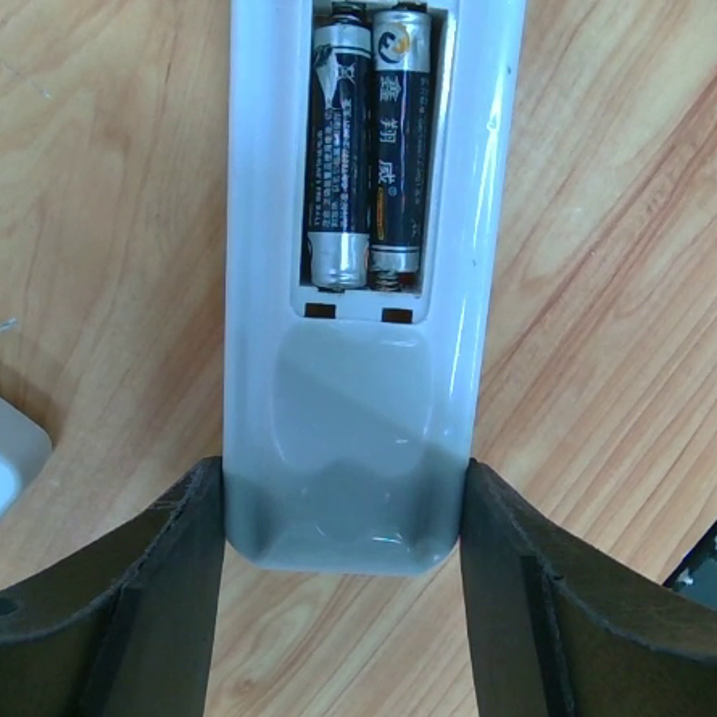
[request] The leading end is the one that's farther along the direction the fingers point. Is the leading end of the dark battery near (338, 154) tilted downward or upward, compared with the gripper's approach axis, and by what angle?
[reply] up by 53°
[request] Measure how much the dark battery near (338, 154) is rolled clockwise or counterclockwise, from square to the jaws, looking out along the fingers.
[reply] 0°
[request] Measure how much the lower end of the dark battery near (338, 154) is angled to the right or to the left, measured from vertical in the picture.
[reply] left by 1°
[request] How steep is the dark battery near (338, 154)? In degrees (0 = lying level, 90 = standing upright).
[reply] 3°
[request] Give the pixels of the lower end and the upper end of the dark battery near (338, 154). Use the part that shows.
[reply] (336, 288) and (341, 4)
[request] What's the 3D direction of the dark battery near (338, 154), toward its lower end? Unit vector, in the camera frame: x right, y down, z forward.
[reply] (-0.02, 0.98, 0.20)
